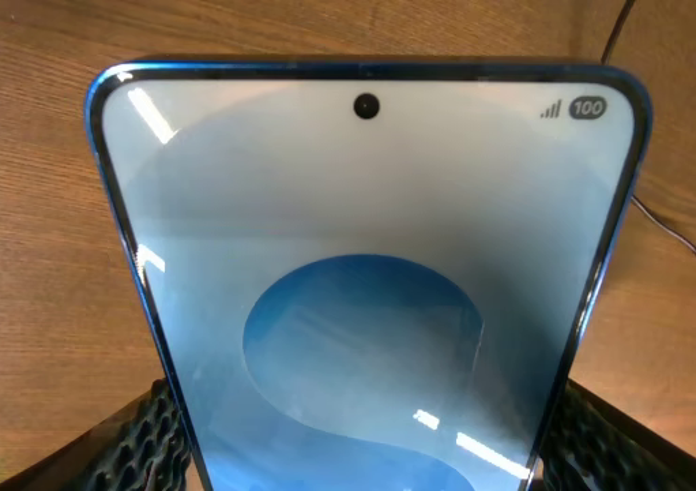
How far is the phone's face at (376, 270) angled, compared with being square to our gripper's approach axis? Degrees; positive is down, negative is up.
2
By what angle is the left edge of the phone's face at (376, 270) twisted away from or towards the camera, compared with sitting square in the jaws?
1° away
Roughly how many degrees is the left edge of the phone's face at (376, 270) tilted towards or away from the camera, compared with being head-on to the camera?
0°
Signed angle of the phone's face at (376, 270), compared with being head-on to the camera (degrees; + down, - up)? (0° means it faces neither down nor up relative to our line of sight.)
32
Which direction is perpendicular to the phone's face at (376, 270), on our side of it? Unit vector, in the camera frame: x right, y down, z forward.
(-0.06, 0.48, -0.88)
